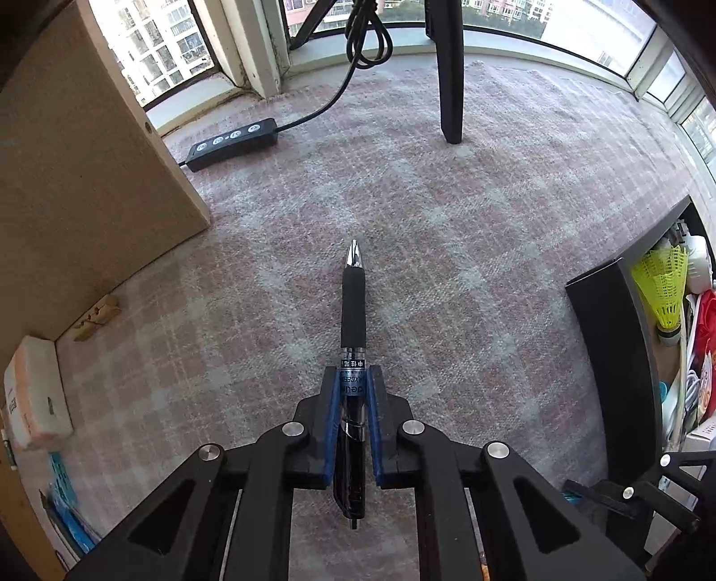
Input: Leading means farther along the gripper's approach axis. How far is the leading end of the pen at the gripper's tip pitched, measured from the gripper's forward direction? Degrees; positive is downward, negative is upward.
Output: -56
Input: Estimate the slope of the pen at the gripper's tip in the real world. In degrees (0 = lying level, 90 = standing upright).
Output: 5°
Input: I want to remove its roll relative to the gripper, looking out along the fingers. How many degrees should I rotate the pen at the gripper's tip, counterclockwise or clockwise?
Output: turn it 1° counterclockwise
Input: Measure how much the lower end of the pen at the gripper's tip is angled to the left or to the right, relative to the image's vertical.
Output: 1° to the left
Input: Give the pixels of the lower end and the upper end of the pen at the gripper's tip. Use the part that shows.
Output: column 348, row 529 and column 355, row 239
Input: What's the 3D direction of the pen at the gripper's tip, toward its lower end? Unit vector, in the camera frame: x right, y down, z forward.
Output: x=-0.02, y=0.93, z=-0.36
